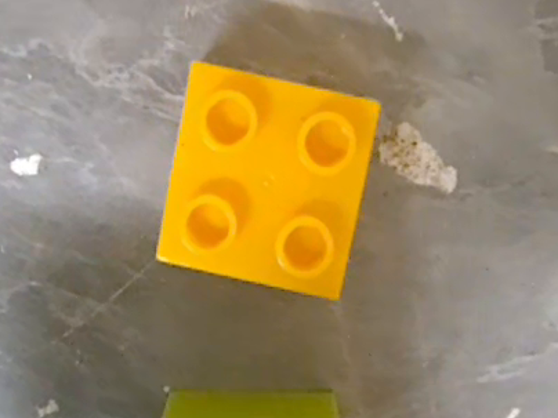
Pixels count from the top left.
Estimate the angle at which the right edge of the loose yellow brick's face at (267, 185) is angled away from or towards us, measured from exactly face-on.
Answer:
away by 6°
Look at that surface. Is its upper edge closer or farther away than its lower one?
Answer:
closer
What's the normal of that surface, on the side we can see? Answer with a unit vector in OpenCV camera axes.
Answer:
(0.11, 0.17, -0.98)
